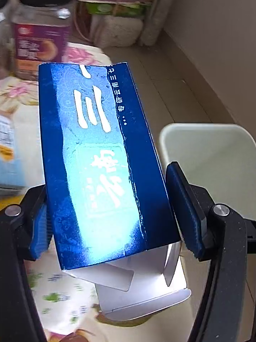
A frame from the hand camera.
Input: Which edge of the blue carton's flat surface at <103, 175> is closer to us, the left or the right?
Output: Left.
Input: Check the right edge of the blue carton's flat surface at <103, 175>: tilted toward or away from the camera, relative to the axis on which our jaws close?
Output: Away.
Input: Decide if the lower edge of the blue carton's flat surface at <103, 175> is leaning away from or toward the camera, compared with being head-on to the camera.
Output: Toward.
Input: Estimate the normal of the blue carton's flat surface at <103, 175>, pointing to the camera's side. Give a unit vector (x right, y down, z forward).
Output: (0.26, -0.28, -0.93)
